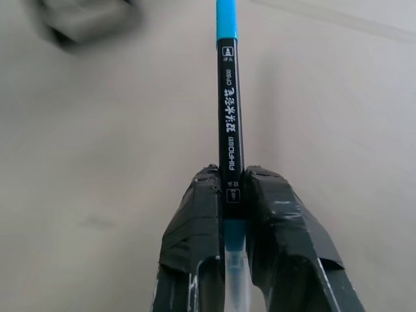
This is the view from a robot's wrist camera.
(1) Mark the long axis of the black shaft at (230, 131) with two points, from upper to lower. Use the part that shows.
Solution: (226, 38) and (233, 218)
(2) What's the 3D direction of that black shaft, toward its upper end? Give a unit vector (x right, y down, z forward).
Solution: x=-0.02, y=-0.98, z=0.22
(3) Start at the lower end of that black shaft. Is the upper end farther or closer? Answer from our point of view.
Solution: Farther
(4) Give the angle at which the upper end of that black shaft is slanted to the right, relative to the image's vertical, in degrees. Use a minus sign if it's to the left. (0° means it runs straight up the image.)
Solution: -2
